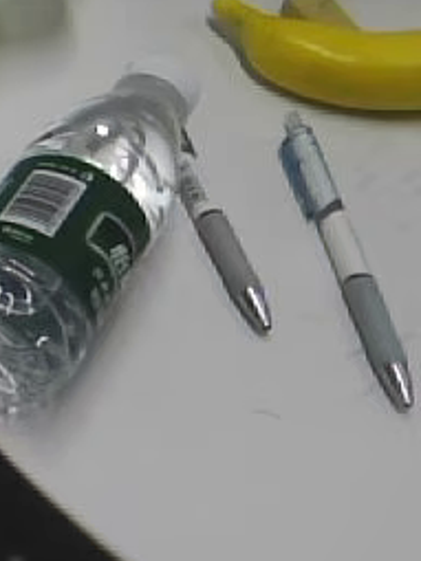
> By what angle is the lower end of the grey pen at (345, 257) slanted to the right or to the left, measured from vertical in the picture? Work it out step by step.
Ends: lower (409, 409); upper (285, 115)
Result: to the right by 23 degrees
